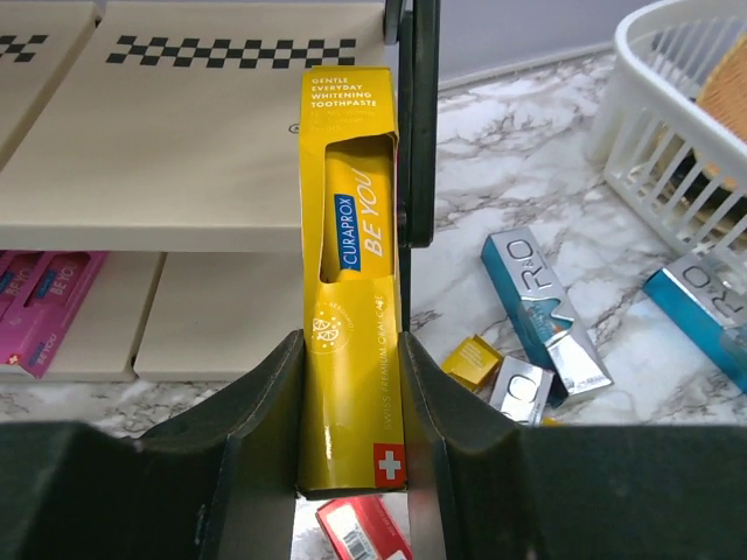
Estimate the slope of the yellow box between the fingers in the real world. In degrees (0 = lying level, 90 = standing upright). 5°
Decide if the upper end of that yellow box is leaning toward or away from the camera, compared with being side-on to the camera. Away
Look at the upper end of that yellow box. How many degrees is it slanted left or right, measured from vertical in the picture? 0°
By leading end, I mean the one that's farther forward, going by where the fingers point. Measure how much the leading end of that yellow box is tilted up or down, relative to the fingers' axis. Up by 13°
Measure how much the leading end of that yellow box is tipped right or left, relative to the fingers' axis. Left by 2°
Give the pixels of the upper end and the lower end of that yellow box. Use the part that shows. column 349, row 67 and column 350, row 493
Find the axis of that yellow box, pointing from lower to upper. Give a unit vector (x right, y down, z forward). (-0.03, -0.89, 0.46)
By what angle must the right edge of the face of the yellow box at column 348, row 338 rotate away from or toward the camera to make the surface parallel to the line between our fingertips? Turn it toward the camera by 2°
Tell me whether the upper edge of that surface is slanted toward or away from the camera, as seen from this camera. Away
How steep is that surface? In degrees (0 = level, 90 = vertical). 7°
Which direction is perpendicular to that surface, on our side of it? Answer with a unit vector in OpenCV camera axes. (0.02, -0.44, -0.90)
